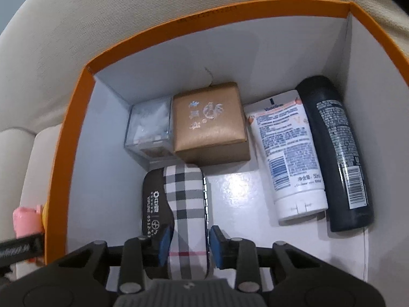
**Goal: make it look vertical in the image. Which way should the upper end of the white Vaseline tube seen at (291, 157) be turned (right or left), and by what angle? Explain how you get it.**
Ends: upper (274, 95); lower (301, 220)
Result: turn it right by 12°

